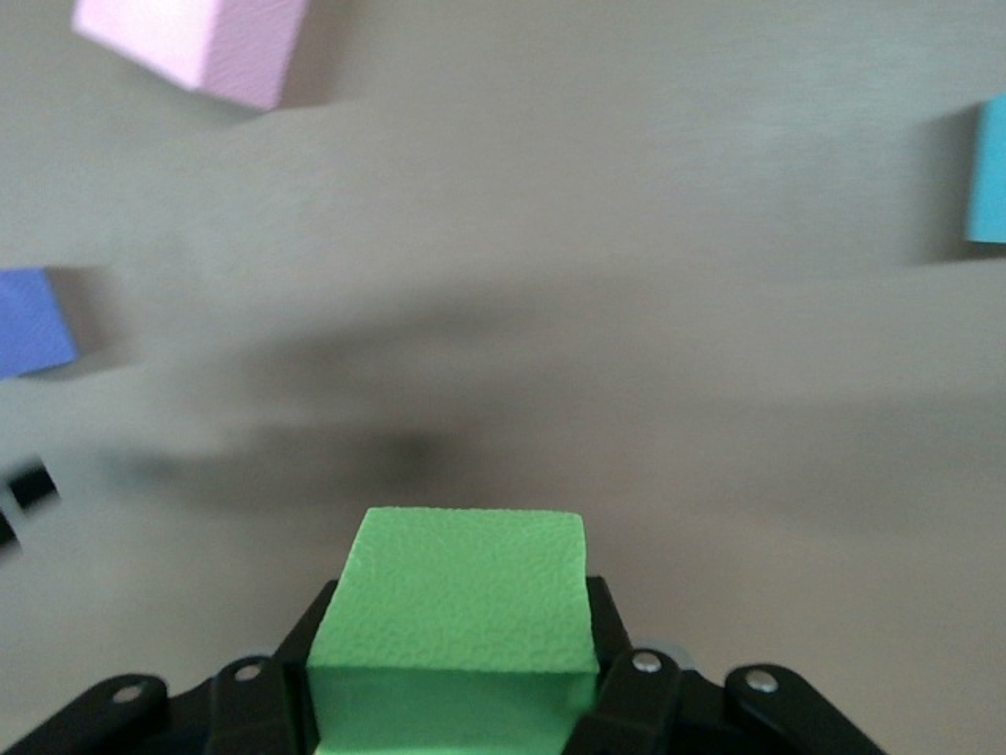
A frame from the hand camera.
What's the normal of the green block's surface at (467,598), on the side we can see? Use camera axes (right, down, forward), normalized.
[-0.01, -0.95, -0.33]
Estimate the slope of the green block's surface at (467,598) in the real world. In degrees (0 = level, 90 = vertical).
86 degrees
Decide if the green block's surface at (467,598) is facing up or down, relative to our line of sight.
Up
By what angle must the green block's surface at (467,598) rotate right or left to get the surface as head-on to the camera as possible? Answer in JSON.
{"turn": "right", "degrees": 4}
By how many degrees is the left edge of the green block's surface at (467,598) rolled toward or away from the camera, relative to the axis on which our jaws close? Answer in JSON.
{"direction": "none", "degrees": 0}
